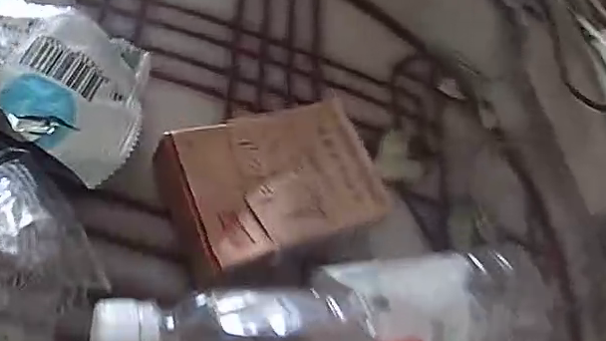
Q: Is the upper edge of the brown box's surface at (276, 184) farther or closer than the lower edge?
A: Farther.
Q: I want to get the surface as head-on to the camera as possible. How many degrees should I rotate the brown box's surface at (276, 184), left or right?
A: Turn it left by 28 degrees.
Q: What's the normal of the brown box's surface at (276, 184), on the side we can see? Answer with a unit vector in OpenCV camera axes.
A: [0.45, -0.46, -0.76]
